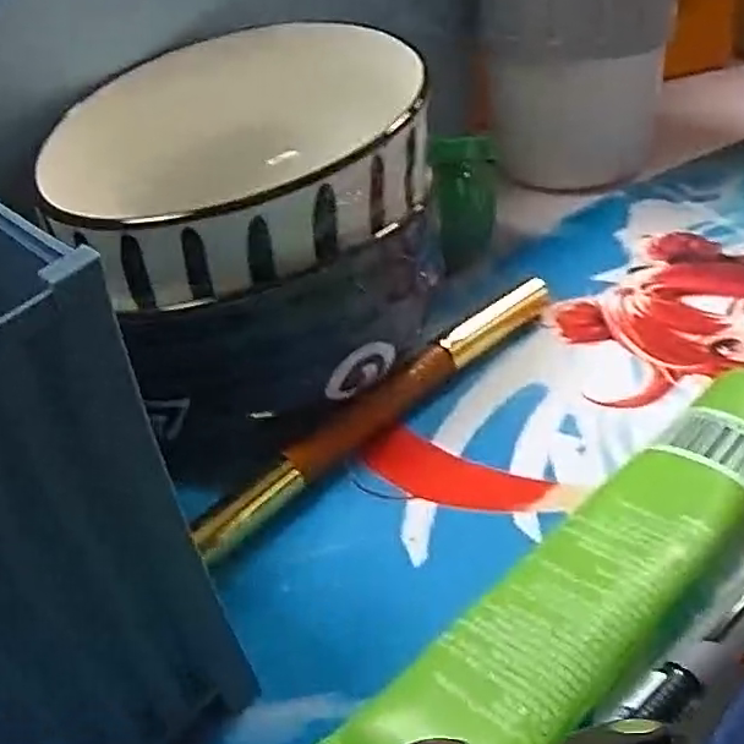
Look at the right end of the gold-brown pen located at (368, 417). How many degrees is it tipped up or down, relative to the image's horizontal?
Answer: 37 degrees up.
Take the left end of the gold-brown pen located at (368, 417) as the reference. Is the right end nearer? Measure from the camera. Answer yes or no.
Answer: No.
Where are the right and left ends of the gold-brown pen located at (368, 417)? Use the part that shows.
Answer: (548, 290) and (199, 554)
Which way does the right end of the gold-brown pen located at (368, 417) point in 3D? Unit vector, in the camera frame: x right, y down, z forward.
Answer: [0.72, -0.47, 0.51]
